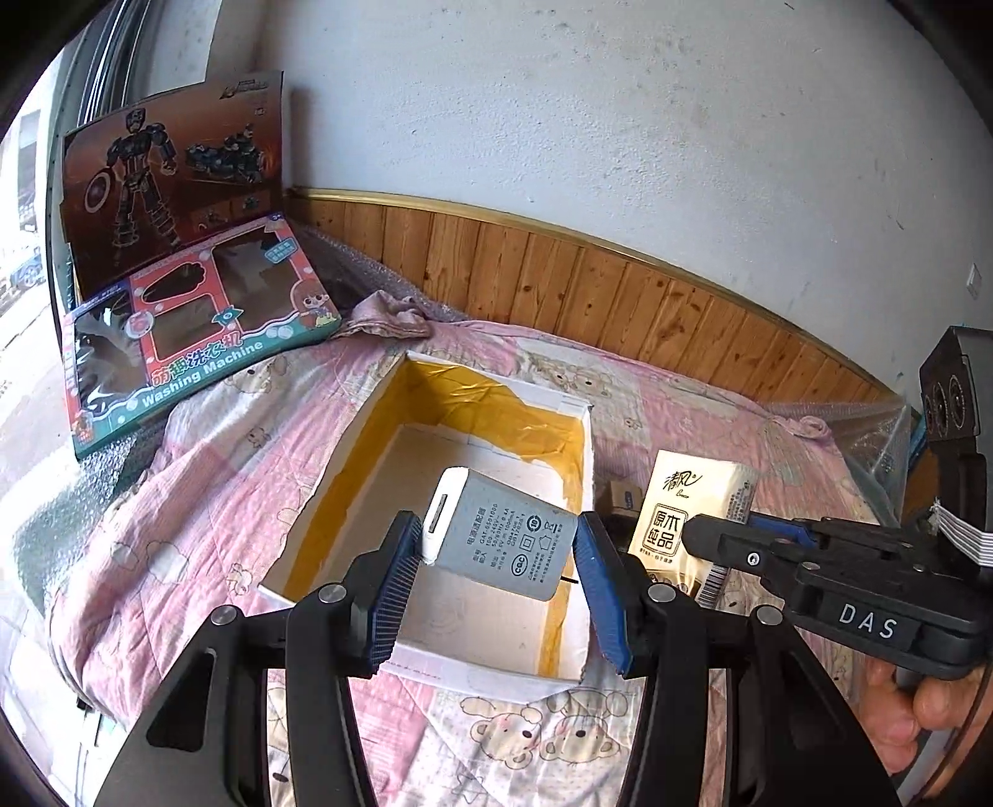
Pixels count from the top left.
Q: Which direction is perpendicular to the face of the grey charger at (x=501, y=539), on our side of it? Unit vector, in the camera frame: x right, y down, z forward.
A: (0.41, -0.17, -0.90)
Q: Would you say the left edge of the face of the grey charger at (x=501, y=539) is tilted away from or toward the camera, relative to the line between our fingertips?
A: Toward
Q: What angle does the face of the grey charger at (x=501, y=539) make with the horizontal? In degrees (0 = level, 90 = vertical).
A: 40 deg
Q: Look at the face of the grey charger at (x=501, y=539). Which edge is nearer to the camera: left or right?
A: Left
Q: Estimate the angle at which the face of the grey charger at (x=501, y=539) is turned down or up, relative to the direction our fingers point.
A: 23 deg up
